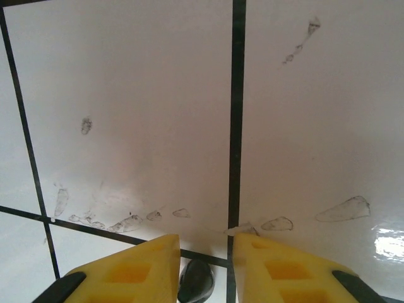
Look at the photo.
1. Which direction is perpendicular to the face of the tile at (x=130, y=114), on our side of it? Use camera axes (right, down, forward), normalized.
x=-0.35, y=0.26, z=-0.90
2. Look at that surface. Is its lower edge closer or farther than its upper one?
Farther
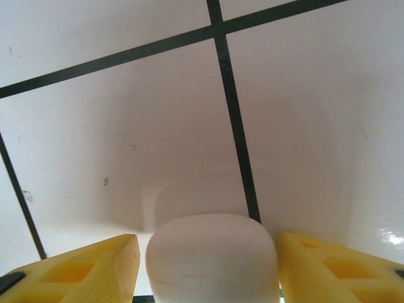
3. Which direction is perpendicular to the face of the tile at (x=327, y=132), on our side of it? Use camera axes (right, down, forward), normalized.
x=-0.18, y=0.21, z=-0.96
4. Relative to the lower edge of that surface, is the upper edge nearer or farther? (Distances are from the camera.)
Nearer
